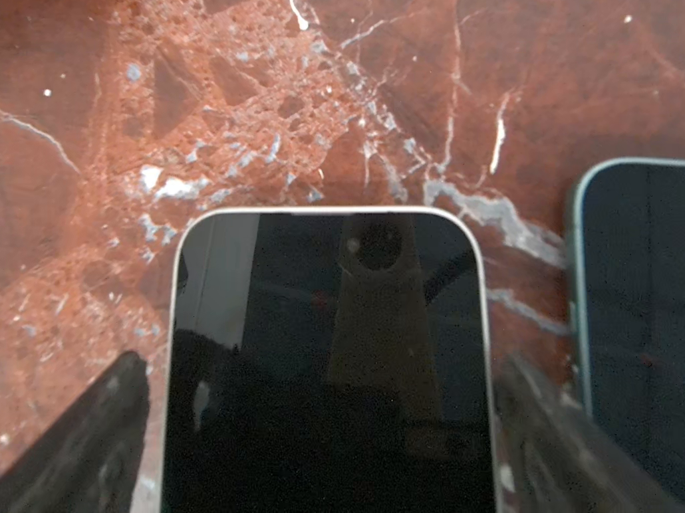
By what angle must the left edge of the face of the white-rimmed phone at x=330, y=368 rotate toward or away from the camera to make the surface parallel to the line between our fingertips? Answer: turn it toward the camera by 7°
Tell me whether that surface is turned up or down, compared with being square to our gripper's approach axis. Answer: up
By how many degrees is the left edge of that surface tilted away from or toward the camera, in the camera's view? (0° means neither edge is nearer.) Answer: away by 5°
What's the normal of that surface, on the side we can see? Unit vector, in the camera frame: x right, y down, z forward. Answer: [-0.05, 0.03, -1.00]
